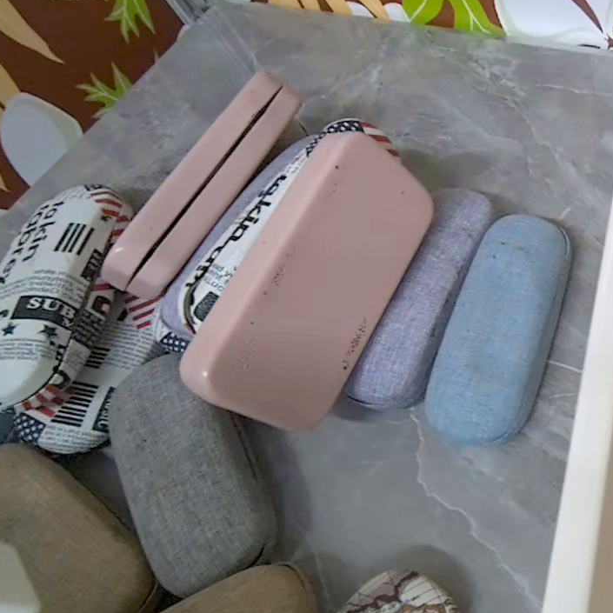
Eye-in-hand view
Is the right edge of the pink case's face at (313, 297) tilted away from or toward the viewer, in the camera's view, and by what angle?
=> 29 degrees away.
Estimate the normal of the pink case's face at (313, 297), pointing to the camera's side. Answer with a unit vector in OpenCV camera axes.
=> (0.47, 0.10, -0.88)
